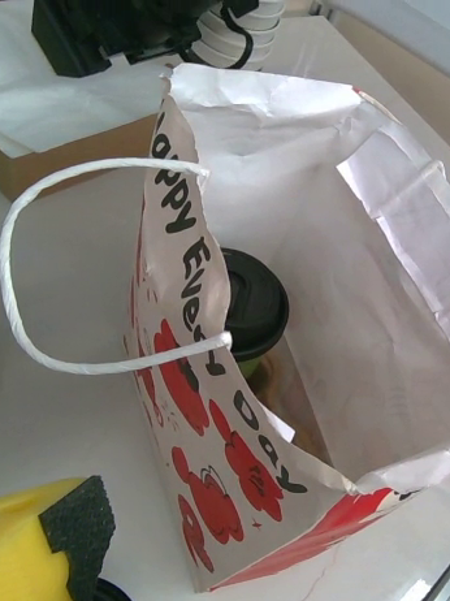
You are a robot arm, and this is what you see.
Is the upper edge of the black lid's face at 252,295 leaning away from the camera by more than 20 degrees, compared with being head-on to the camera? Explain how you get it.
Normal (right, down, forward): x=0.21, y=-0.57, z=-0.79
Result: yes
